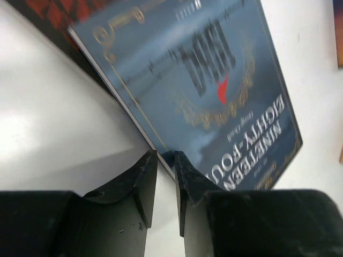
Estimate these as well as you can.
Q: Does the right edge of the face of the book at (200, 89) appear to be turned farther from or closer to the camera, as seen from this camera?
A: Farther.
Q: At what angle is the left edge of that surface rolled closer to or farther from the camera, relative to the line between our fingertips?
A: Closer by 30 degrees.
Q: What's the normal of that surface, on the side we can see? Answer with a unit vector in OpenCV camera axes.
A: [0.49, 0.11, -0.86]
